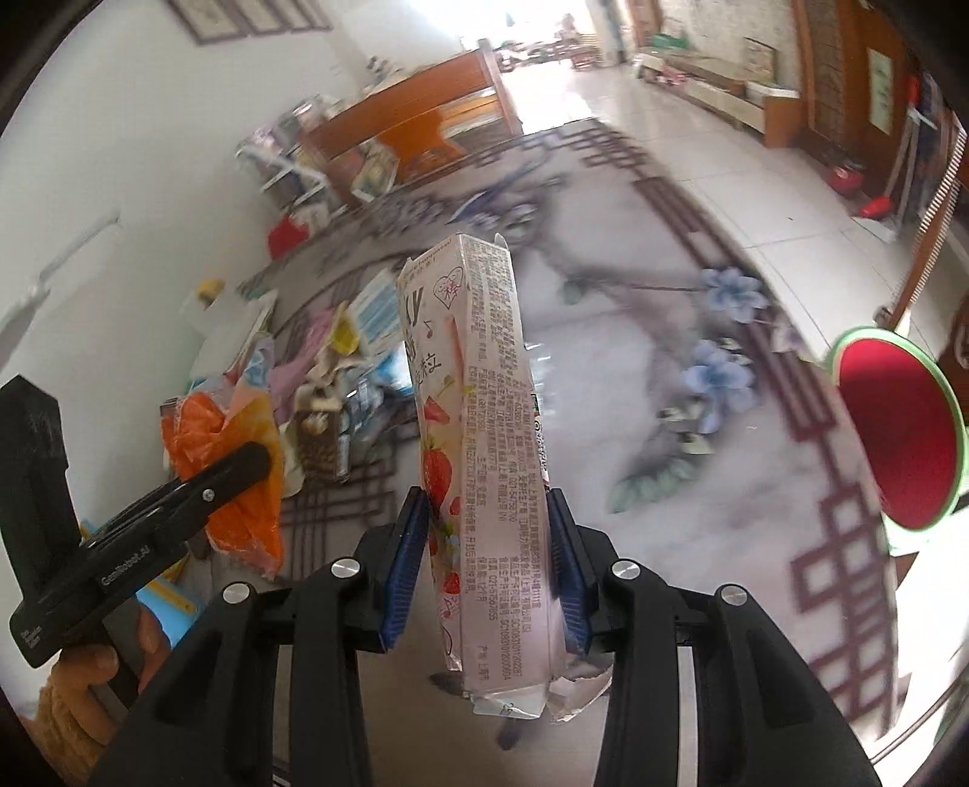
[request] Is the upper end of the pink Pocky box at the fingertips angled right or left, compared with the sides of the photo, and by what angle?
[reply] 8° left
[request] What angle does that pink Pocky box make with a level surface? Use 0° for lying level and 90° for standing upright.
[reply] 14°
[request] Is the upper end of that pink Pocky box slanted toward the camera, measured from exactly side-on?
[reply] no
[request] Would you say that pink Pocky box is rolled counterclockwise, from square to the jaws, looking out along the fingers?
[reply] yes
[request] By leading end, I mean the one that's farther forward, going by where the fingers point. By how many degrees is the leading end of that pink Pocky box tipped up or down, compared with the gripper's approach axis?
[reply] 57° up
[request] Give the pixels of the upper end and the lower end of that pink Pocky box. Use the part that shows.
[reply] (450,234) and (516,721)
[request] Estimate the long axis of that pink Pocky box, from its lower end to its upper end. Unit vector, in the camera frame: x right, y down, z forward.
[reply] (-0.13, -0.93, 0.34)
